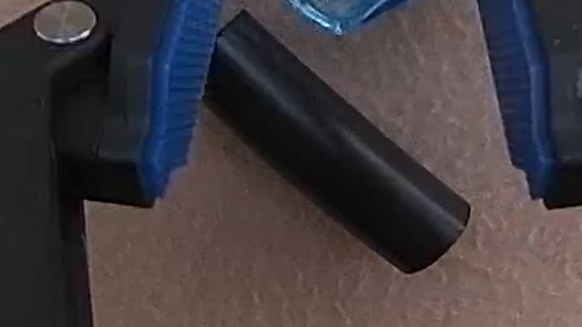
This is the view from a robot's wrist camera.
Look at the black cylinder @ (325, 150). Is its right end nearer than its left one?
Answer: No.
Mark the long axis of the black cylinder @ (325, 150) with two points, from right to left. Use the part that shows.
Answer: (448, 250) and (209, 42)
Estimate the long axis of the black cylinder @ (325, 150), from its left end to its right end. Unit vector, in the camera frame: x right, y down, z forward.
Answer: [0.71, 0.68, 0.18]
